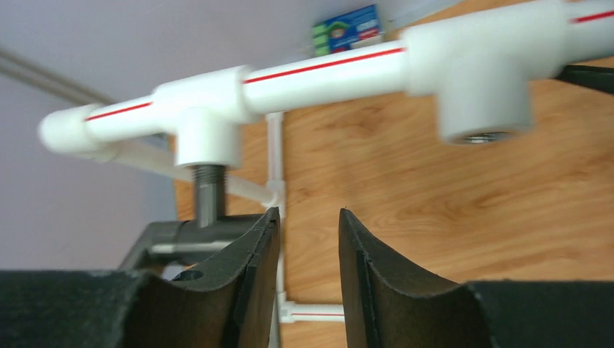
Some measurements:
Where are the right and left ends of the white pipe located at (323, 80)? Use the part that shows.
(406, 63) and (245, 96)
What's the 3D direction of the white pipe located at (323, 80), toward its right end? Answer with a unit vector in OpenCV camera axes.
[0.94, -0.10, -0.34]
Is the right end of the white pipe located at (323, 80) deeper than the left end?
No.
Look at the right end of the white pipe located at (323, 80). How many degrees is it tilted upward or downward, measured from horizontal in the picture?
12 degrees upward.
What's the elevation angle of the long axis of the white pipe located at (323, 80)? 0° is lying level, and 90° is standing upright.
0 degrees.
